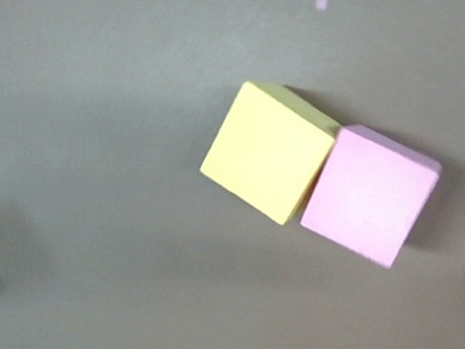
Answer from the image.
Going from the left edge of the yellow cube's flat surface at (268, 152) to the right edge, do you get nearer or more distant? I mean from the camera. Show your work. Normal (right, down, forward): x=-0.39, y=0.14, z=-0.91
Result: Nearer
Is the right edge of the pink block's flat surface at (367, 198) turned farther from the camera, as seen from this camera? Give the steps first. Normal (right, down, forward): x=-0.40, y=0.13, z=-0.91
Result: No
